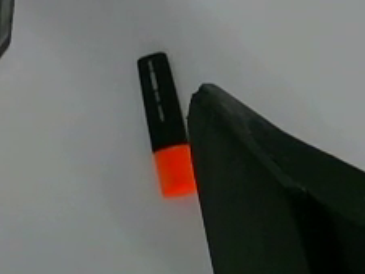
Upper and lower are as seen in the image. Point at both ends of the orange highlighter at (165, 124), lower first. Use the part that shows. (181, 196) and (151, 54)
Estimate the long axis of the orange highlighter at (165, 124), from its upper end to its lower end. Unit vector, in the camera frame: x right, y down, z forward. [0.20, 0.95, -0.24]
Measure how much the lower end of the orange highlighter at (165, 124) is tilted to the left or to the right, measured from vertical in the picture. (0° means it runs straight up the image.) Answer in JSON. {"direction": "right", "degrees": 12}
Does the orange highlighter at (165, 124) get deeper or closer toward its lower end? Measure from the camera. closer
